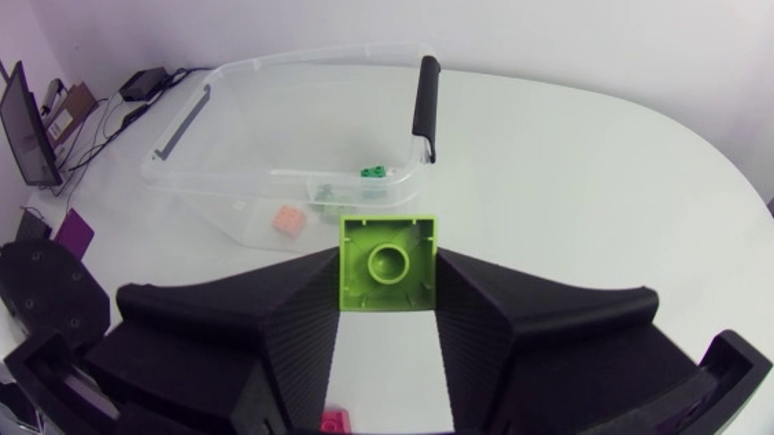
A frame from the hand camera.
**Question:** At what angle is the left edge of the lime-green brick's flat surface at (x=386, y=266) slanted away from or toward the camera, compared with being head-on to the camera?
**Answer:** Toward by 2 deg.

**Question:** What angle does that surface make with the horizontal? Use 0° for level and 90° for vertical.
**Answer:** 25 deg.

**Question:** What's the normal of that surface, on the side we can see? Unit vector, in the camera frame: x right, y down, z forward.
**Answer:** (0.03, -0.15, -0.99)

